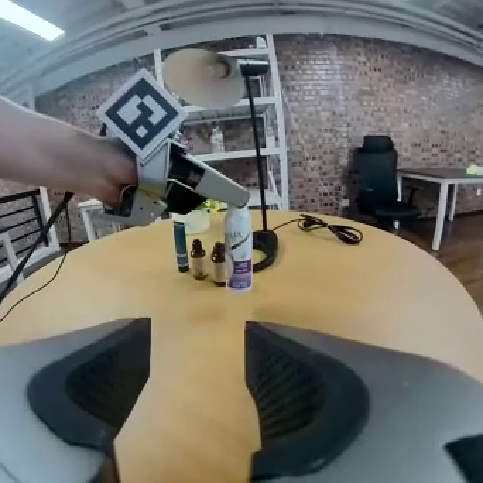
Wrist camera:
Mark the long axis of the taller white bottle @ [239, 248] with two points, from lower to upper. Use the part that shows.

[242, 291] and [236, 206]

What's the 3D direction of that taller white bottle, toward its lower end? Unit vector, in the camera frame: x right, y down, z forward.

[0.06, 0.97, 0.25]

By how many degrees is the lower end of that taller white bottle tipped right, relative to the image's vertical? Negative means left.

3

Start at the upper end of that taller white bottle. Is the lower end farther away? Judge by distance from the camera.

yes

